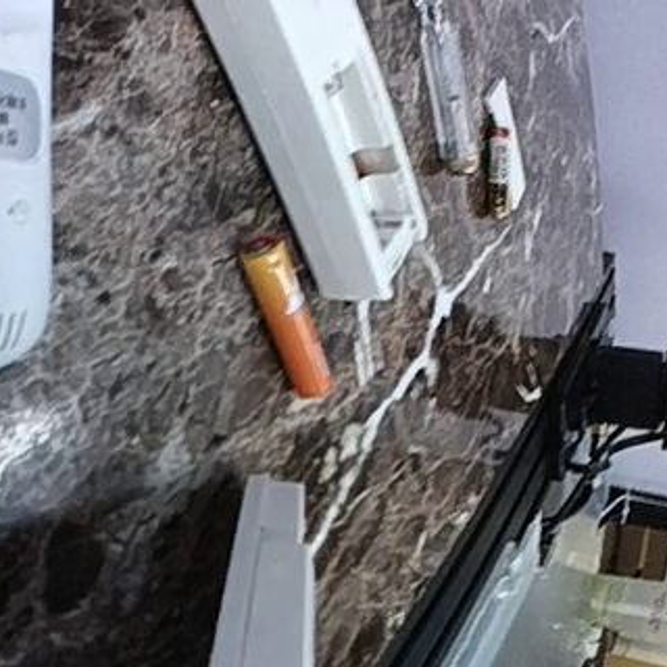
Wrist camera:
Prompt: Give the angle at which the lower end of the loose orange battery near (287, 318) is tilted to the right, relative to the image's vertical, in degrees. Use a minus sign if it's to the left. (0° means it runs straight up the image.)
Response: 21

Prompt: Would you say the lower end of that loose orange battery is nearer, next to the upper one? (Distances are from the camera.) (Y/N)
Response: N

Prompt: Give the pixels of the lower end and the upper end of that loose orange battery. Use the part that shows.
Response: (318, 400) and (255, 236)

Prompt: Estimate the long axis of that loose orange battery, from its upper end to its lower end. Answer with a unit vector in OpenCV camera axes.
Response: (0.27, 0.81, 0.53)

